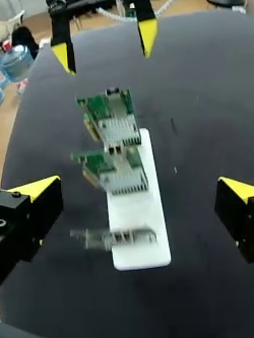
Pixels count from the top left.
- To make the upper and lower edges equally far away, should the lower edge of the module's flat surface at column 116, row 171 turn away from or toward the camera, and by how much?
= Turn it toward the camera by 64 deg
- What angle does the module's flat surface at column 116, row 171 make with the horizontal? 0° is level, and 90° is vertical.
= 88 deg
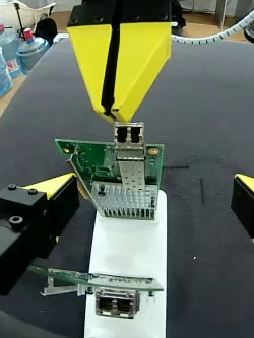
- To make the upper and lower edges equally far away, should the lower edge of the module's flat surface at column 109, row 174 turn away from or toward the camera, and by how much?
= Turn it toward the camera by 56 deg
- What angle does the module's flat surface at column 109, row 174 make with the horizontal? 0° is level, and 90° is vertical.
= 83 deg
